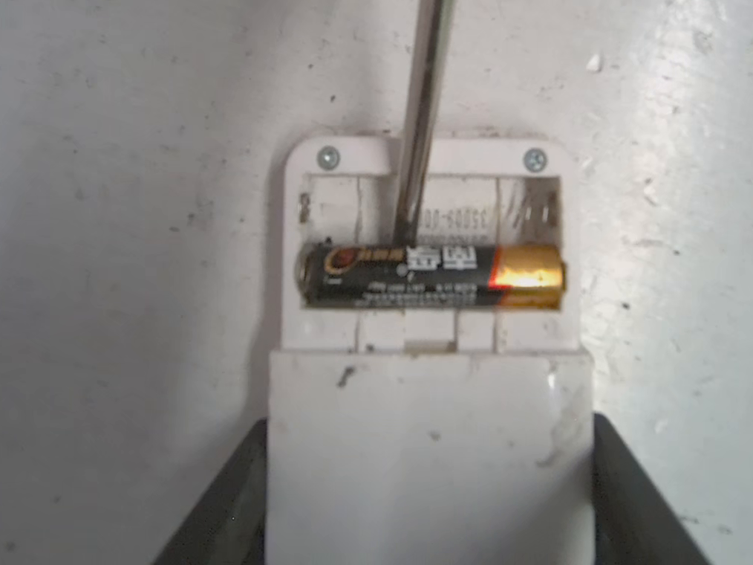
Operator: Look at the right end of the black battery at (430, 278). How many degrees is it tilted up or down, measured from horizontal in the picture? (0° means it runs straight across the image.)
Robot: 0 deg.
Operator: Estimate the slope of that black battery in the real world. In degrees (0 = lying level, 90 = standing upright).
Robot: 0 deg.
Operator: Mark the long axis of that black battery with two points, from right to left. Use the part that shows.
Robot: (565, 279) and (299, 277)
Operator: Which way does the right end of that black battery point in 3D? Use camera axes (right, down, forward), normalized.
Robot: [1.00, 0.01, -0.07]
